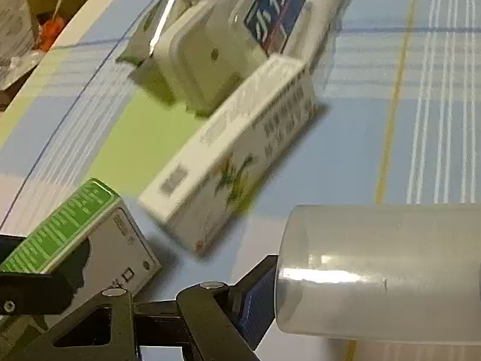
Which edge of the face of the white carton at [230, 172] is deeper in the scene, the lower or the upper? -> the lower edge
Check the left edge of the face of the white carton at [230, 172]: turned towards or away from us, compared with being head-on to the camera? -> towards us
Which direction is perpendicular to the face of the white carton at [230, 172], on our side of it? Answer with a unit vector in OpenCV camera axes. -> (0.67, 0.35, -0.65)
